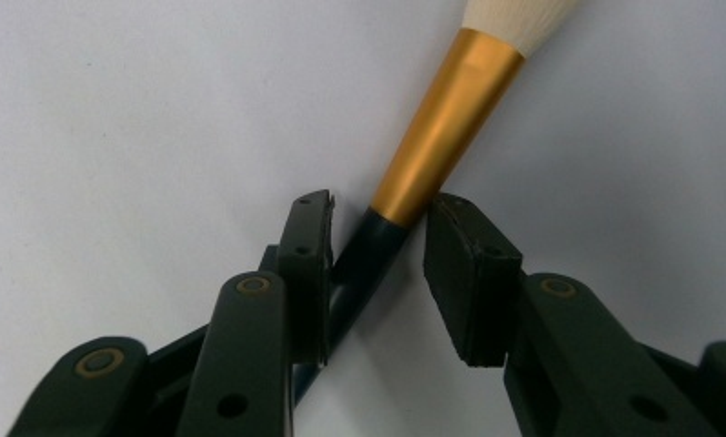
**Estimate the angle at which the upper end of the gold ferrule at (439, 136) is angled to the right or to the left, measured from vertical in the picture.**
To the right by 31°

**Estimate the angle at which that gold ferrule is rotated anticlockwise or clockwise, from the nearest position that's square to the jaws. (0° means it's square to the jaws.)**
Clockwise by 28°

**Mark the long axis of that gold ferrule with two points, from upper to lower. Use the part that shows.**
(498, 39) and (389, 220)

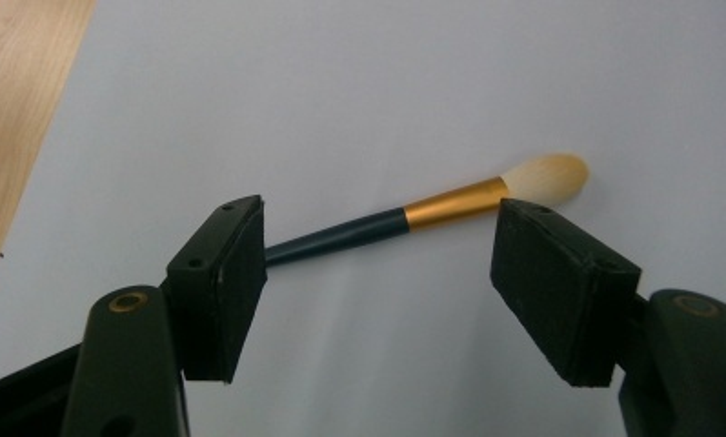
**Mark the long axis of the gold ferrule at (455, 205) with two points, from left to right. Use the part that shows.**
(406, 220) and (508, 189)

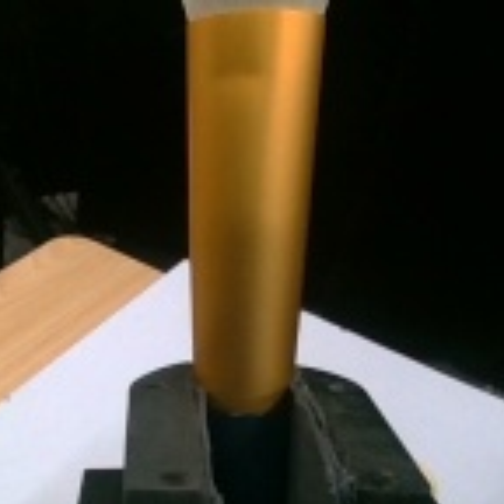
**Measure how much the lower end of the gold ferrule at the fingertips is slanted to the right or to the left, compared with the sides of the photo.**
To the left by 2°

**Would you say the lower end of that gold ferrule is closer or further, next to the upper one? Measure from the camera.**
Further

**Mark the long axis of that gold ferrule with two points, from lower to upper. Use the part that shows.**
(244, 411) and (256, 9)

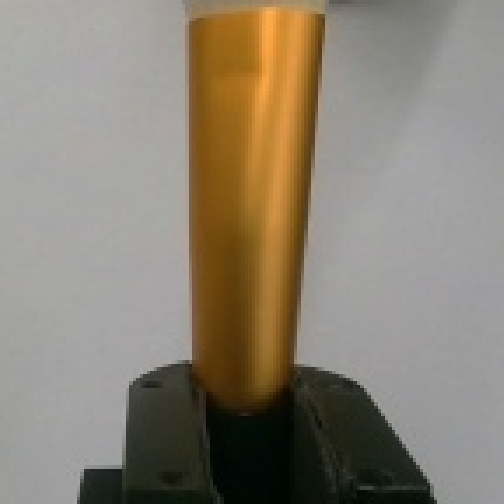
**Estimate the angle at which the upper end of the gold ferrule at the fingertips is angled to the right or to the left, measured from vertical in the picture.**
To the right by 3°

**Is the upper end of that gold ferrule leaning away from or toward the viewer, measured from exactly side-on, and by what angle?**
Toward the viewer by 7°

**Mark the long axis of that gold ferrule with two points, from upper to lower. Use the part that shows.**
(260, 8) and (242, 411)

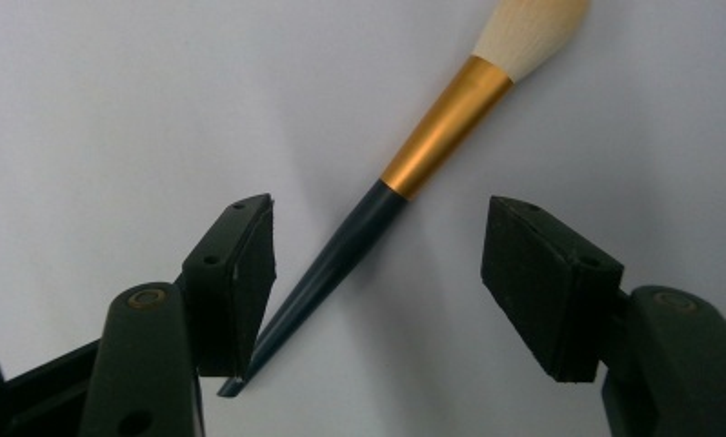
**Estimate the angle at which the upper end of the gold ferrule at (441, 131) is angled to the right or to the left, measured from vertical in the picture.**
To the right by 40°

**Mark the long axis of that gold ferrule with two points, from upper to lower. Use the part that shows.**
(495, 65) and (393, 189)

